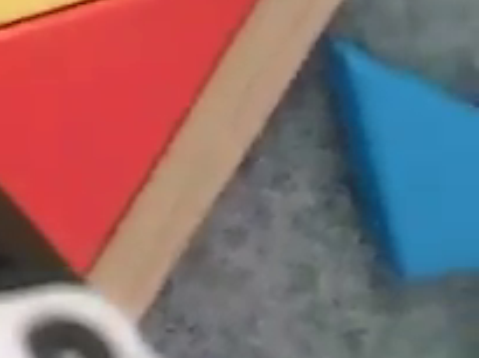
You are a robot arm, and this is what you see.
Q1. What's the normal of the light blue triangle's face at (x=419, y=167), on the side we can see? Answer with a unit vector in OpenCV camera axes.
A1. [0.40, 0.43, -0.81]

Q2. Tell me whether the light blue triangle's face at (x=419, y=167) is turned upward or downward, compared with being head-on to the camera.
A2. downward

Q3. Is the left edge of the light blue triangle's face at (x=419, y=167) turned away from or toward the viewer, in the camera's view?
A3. toward the viewer

